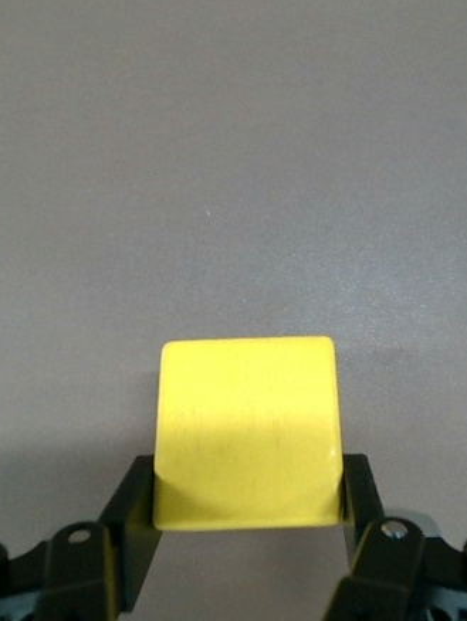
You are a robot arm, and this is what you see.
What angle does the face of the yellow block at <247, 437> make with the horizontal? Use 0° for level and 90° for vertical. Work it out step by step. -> Normal (right, down, forward): (-0.12, -0.30, -0.95)
Up: (-0.07, -0.13, -0.99)
Result: 10 degrees.
